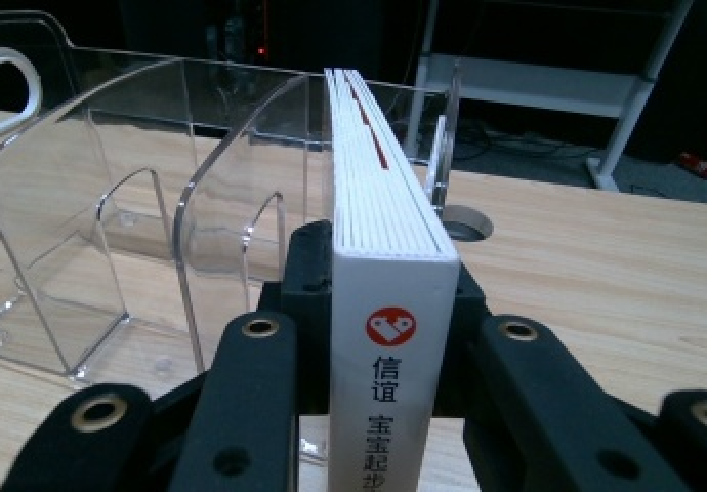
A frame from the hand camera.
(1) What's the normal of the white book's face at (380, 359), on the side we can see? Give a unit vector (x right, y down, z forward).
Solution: (0.07, 0.44, -0.90)
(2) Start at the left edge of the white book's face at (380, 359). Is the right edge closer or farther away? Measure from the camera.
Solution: farther away
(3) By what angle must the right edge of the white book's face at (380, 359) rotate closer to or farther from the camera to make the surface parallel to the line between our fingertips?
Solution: turn it closer to the camera by 1 degree
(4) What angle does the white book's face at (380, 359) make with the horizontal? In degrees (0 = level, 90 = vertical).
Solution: 77 degrees
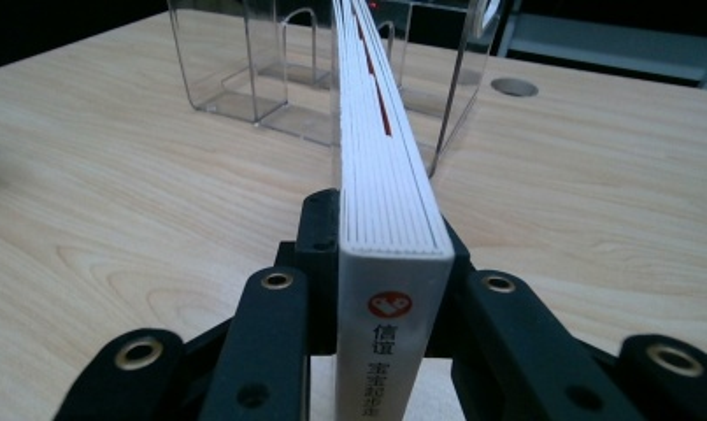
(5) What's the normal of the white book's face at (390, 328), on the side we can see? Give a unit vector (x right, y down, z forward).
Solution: (0.05, 0.56, -0.83)
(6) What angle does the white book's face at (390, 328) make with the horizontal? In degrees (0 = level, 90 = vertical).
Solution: 82 degrees
